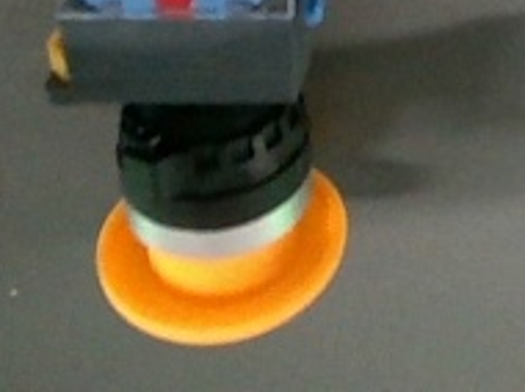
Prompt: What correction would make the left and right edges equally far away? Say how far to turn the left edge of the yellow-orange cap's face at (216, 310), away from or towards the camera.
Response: turn it 8° towards the camera

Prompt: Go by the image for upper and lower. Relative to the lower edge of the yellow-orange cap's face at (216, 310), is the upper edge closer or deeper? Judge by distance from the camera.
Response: deeper

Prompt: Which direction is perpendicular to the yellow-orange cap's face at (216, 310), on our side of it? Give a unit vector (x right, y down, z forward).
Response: [-0.09, -0.60, -0.80]

